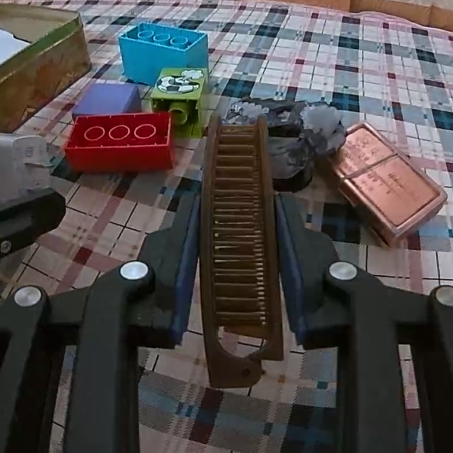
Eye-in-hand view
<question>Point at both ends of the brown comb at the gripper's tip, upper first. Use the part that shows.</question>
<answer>(236, 115) and (242, 392)</answer>
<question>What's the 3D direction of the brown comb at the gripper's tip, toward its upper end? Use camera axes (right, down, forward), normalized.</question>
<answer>(0.00, -0.91, 0.42)</answer>
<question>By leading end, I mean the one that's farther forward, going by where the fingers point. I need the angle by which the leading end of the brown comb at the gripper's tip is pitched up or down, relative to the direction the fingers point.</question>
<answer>31 degrees up</answer>
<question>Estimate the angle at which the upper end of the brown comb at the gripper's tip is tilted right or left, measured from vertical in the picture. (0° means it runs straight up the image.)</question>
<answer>1 degree left</answer>
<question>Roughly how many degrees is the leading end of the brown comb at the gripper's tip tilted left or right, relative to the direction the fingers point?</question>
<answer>1 degree left</answer>
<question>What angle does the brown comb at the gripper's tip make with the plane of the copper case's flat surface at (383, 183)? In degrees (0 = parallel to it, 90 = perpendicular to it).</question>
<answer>6 degrees</answer>
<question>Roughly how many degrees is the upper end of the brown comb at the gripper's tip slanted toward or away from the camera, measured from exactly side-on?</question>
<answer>24 degrees away</answer>
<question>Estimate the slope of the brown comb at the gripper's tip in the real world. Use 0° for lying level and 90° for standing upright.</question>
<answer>9 degrees</answer>
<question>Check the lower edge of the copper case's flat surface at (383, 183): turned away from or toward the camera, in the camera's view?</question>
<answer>toward</answer>
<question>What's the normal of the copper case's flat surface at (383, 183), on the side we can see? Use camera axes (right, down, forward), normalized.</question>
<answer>(-0.12, -0.51, -0.85)</answer>
